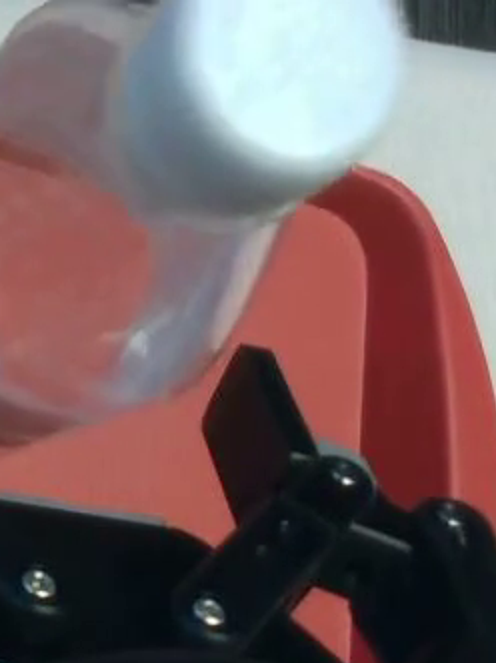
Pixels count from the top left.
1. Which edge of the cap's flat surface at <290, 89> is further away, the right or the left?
right
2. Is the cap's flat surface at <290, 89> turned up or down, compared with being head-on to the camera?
up
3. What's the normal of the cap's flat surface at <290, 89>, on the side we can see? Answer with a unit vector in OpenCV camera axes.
(0.46, -0.17, -0.87)
